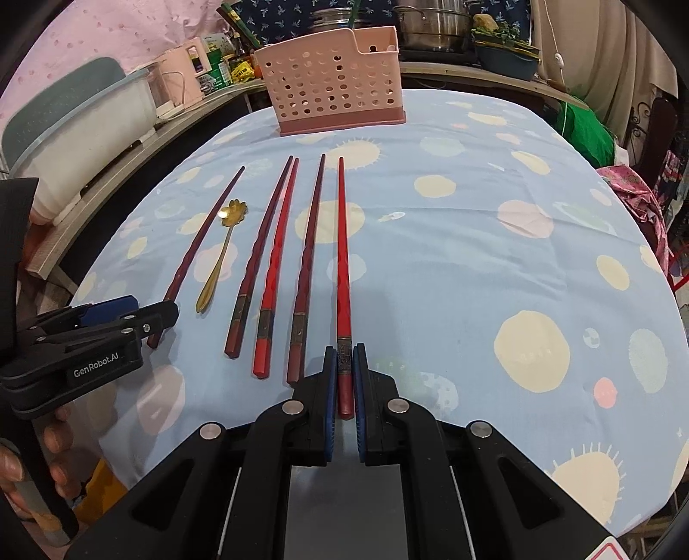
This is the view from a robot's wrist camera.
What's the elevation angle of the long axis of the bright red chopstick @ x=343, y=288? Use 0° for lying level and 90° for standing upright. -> 1°
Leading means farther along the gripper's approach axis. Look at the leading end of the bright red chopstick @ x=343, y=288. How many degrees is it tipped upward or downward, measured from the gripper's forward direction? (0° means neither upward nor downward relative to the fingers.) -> up by 37°
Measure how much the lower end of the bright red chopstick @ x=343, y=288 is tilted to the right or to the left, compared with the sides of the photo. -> right by 1°
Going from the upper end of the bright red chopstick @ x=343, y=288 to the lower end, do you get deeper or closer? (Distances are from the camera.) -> closer
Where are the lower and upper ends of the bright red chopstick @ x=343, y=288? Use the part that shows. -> x=345, y=420 and x=341, y=157
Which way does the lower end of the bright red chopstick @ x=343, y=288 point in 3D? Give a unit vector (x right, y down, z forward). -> [0.01, 0.77, -0.64]
